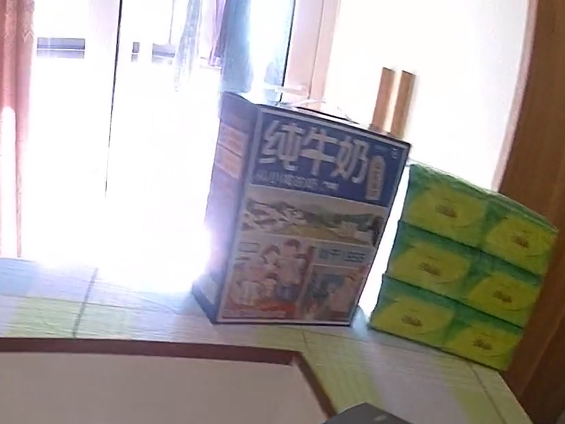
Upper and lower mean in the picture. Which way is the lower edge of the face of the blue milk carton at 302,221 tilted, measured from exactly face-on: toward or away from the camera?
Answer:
Away from the camera.
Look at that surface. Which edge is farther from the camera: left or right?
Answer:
The right edge.
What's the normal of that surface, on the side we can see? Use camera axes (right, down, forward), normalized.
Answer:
[0.45, 0.36, -0.82]
